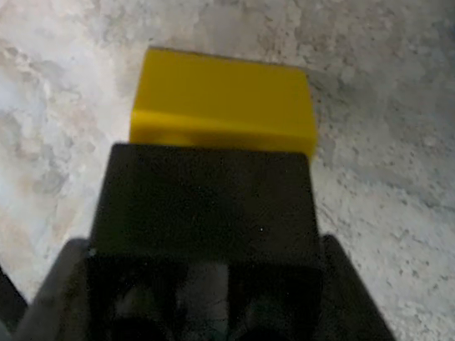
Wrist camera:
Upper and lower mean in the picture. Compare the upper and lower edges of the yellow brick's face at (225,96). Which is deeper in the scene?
Upper
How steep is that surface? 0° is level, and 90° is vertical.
82°
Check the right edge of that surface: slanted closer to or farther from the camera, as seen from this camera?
Farther
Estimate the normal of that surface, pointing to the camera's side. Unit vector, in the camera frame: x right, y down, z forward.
[0.14, -0.61, -0.78]
